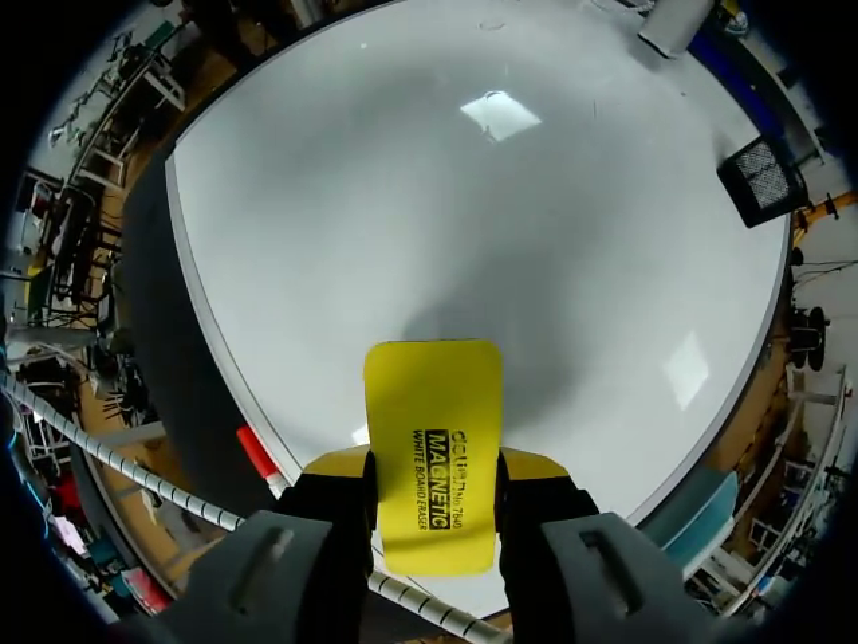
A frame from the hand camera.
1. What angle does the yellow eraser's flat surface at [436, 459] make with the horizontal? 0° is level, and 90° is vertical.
4°.
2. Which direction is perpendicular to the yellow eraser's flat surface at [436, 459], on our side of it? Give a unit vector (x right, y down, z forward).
x=-0.02, y=-0.11, z=-0.99
